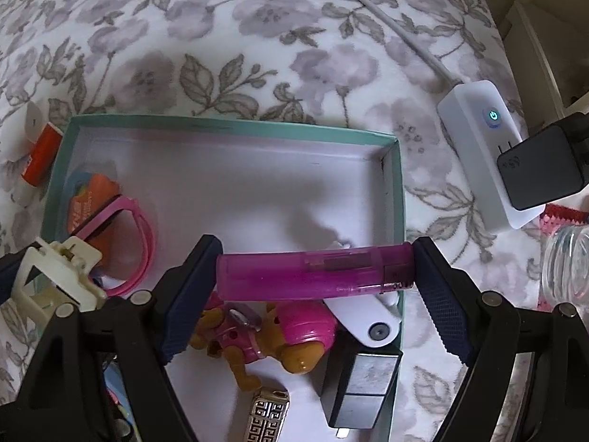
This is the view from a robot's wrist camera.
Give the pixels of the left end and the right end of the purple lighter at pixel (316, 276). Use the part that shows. (215, 280) and (415, 262)
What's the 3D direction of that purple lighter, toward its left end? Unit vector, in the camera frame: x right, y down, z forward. (-1.00, 0.07, -0.01)
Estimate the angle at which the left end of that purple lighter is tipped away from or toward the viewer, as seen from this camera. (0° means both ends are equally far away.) Toward by 5 deg
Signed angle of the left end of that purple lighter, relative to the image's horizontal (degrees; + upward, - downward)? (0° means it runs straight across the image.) -5
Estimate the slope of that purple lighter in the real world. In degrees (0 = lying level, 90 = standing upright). 2 deg
